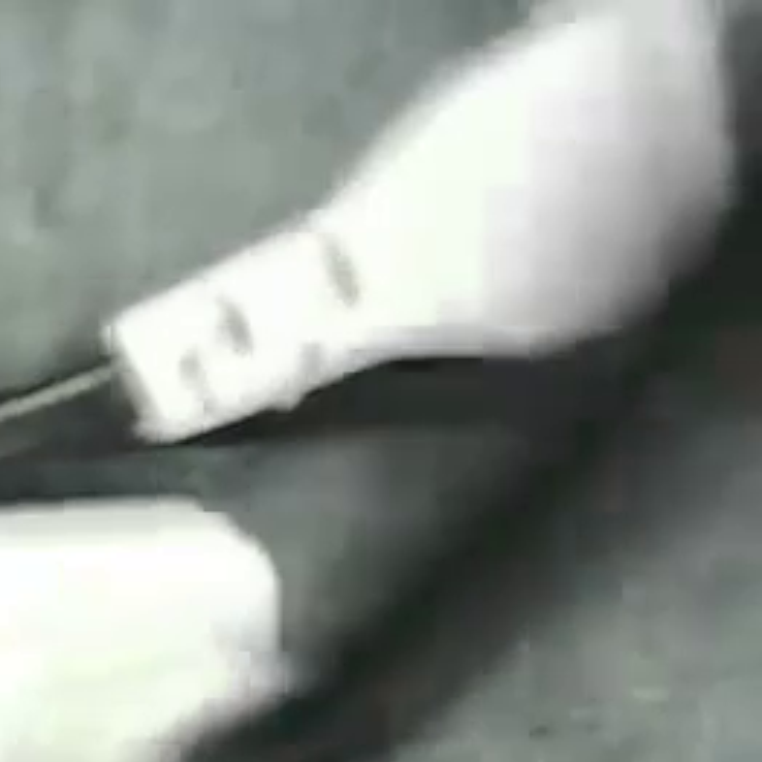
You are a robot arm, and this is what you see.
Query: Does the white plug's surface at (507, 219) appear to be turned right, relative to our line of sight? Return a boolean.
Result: True
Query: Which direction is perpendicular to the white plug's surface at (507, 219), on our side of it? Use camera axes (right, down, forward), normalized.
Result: [0.31, 0.13, -0.94]
